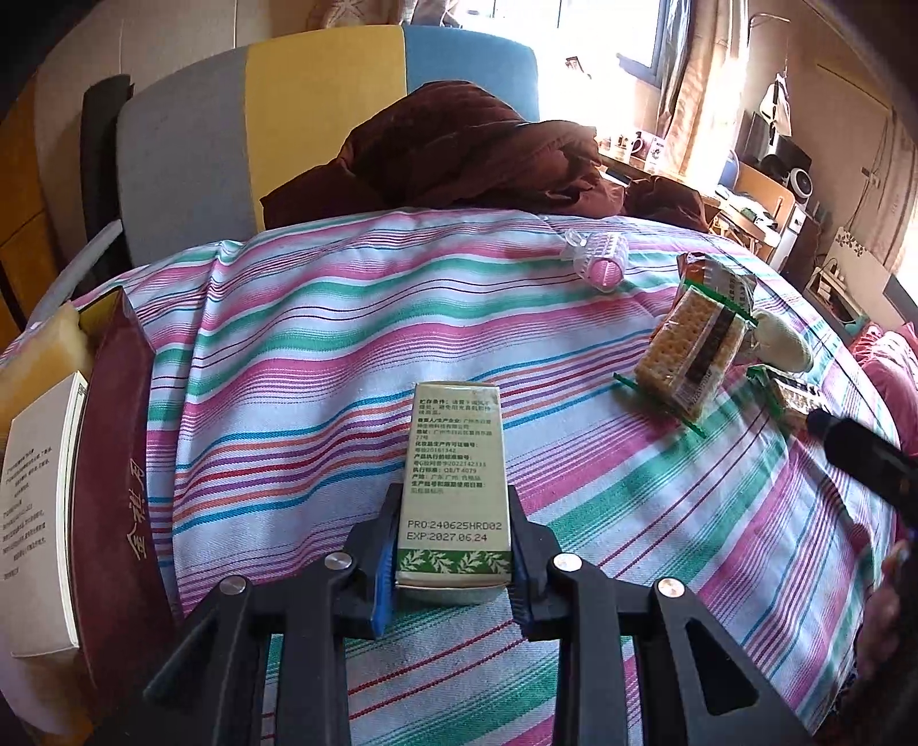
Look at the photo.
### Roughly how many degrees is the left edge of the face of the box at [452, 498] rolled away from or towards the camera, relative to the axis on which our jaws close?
1 degree towards

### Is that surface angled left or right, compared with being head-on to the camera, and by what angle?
2 degrees right

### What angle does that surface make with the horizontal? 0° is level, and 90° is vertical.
4 degrees

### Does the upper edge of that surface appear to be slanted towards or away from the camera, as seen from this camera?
away

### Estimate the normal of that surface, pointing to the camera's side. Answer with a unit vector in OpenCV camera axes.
x=0.05, y=-0.71, z=-0.70

